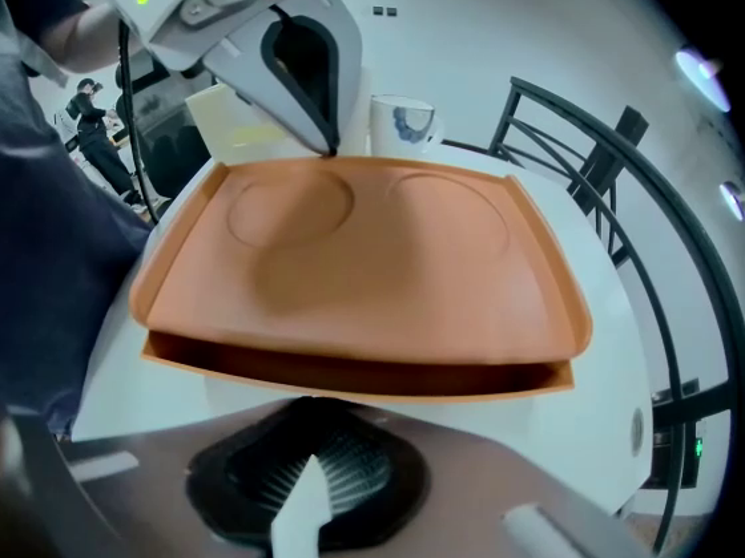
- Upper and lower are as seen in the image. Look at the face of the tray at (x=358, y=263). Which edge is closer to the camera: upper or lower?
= The lower edge
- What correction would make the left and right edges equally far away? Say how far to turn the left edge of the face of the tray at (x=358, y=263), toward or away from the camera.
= Turn it 6 deg away from the camera
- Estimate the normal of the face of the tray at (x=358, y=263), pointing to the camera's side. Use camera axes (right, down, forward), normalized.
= (0.14, -0.52, -0.84)
